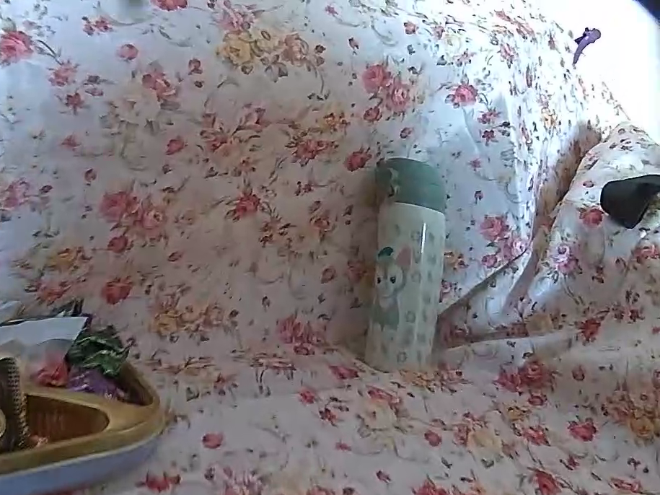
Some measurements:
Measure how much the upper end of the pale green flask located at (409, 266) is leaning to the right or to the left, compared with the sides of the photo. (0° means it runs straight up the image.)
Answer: Right by 7 degrees.
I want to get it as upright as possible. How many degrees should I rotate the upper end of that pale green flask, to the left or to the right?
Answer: Turn it right by 2 degrees.
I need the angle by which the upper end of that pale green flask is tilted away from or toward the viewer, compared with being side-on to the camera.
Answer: Away by 2 degrees.
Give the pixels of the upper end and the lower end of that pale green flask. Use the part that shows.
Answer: (418, 160) and (392, 373)
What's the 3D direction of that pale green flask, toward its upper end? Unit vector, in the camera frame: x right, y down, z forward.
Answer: x=0.14, y=-0.99, z=0.04
